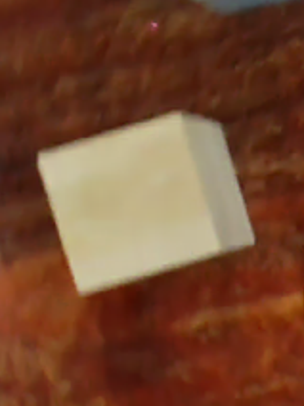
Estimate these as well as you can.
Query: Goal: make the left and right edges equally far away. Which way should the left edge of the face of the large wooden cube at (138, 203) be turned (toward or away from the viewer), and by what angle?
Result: Turn it toward the viewer by 19°.
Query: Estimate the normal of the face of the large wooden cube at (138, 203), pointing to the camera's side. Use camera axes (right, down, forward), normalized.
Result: x=-0.32, y=0.02, z=-0.95
